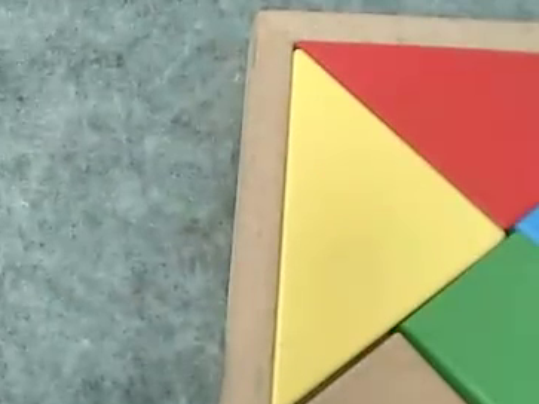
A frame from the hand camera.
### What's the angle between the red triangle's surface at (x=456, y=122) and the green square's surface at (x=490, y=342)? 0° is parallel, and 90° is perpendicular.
2 degrees

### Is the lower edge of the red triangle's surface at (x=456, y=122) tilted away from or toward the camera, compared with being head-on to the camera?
toward the camera

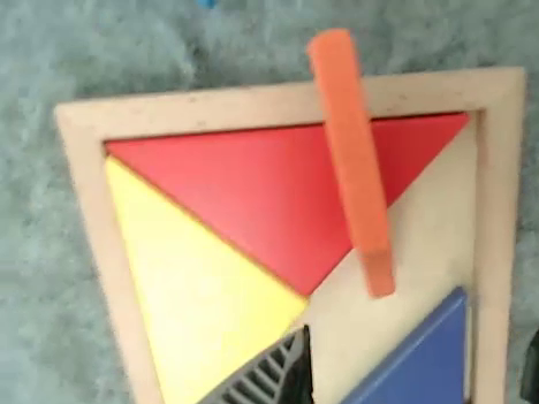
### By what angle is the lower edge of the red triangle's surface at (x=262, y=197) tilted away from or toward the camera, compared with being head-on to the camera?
12 degrees away from the camera

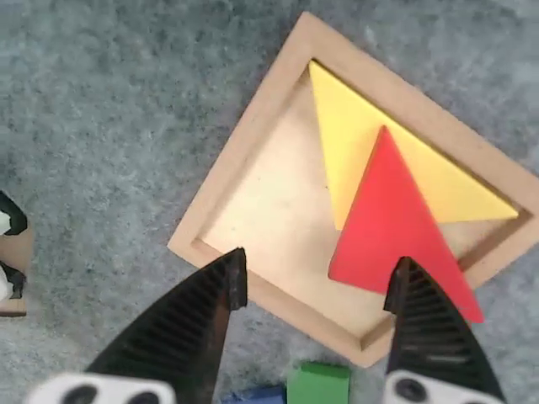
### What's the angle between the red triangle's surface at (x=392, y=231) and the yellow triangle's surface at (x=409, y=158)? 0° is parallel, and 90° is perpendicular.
2 degrees

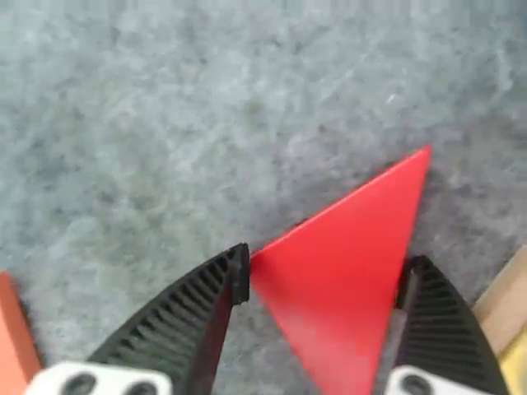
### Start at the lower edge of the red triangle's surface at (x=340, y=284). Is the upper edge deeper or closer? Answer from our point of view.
closer

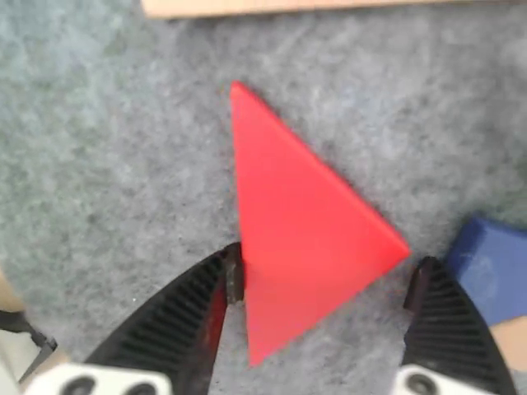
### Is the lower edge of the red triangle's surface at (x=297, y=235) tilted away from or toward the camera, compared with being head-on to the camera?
away from the camera

